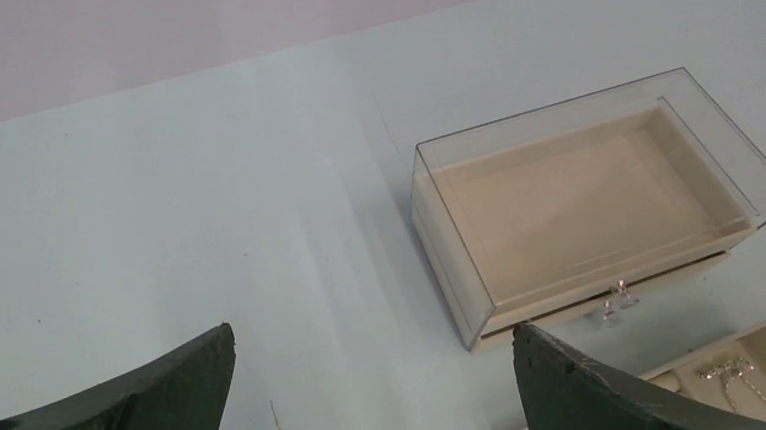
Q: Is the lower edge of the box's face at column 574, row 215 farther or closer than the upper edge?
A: Closer.
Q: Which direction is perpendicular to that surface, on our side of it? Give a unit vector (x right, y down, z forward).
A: x=0.02, y=-0.52, z=-0.85
